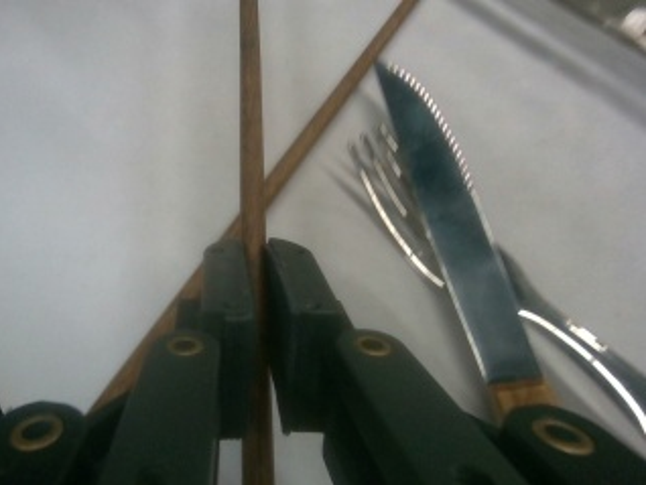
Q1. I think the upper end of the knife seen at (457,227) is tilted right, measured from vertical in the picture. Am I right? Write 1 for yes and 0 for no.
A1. 0

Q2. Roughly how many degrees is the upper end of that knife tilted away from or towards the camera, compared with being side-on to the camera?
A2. away from the camera by 18 degrees

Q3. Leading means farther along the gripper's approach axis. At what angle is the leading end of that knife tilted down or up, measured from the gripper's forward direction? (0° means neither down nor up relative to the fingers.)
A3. up by 51 degrees

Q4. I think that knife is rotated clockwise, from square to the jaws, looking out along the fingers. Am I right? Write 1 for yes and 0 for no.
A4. 0

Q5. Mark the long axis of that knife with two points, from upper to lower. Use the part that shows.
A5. (396,57) and (524,414)

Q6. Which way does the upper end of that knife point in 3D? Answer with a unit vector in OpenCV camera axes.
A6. x=-0.21, y=-0.93, z=0.31

